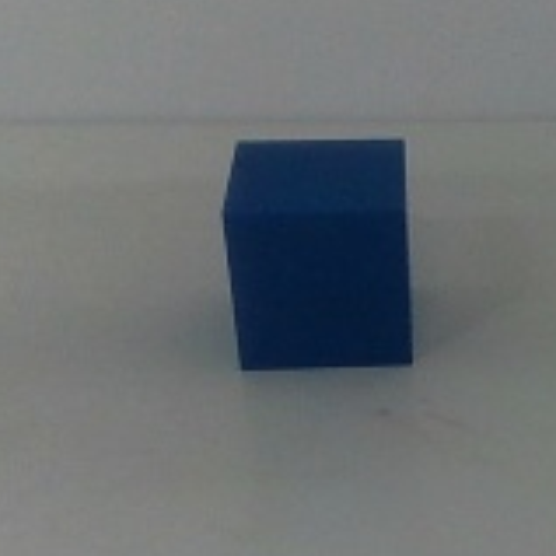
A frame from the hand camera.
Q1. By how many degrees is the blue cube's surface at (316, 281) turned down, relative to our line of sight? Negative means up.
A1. 31

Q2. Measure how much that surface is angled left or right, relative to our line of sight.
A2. 0 degrees.

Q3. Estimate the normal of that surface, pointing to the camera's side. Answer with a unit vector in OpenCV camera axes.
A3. [-0.03, 0.52, -0.86]

